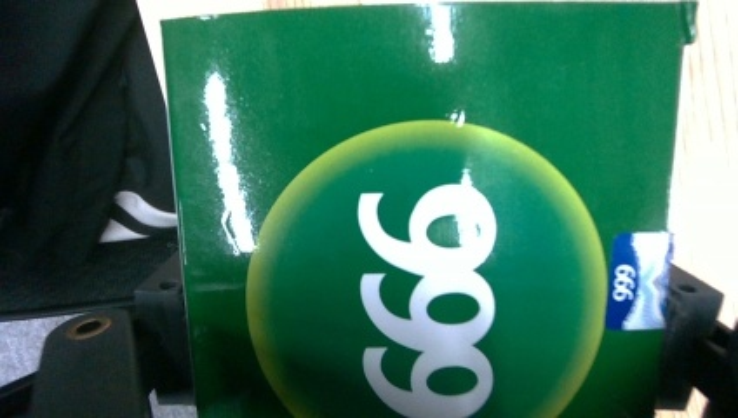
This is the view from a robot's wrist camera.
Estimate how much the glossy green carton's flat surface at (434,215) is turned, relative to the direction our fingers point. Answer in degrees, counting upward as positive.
9
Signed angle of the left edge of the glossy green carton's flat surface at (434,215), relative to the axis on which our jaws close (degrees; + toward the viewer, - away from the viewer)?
-1
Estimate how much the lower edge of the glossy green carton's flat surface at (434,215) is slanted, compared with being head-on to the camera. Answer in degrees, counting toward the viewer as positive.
-10
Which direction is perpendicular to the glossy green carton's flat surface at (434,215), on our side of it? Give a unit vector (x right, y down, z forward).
[-0.01, 0.16, -0.99]
